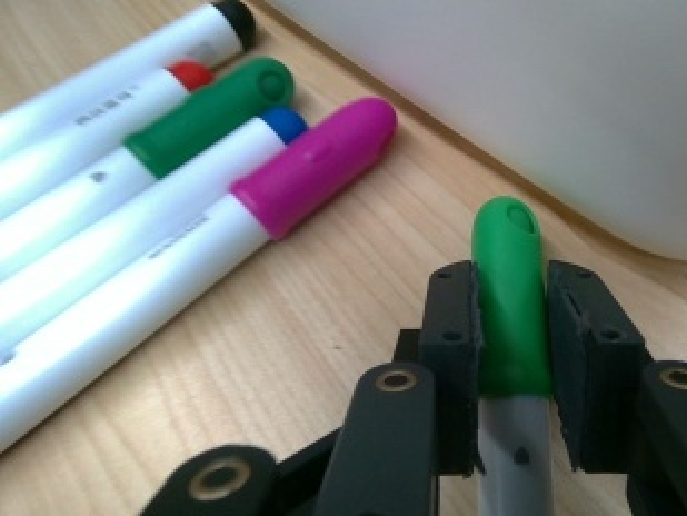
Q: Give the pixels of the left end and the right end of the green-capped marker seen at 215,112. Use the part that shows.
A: 139,160 and 285,66
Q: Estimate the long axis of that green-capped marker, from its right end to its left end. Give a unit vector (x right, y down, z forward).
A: [-0.74, 0.65, -0.16]
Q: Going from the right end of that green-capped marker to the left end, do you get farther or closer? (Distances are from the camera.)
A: closer
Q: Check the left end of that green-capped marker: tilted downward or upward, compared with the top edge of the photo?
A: down
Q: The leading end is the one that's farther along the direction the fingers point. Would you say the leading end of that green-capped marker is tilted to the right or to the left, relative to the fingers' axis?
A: right
